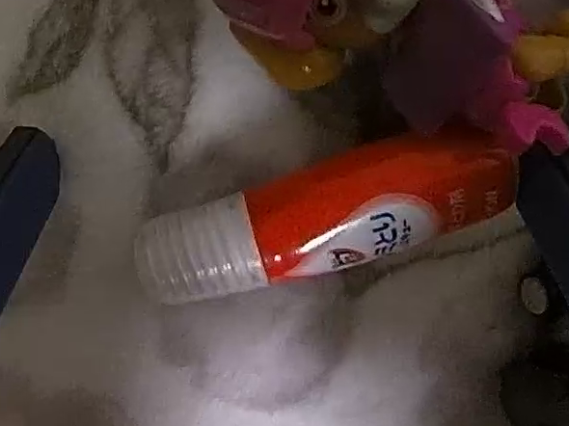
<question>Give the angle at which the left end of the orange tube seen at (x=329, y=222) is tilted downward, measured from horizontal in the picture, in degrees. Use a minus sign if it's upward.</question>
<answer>17</answer>
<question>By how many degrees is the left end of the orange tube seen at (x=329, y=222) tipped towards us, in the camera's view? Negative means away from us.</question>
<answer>-2</answer>
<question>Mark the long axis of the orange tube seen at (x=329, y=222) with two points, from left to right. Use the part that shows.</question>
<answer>(x=140, y=271) and (x=514, y=154)</answer>
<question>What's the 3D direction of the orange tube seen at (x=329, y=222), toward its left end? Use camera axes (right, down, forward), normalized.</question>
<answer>(-0.95, 0.29, 0.10)</answer>
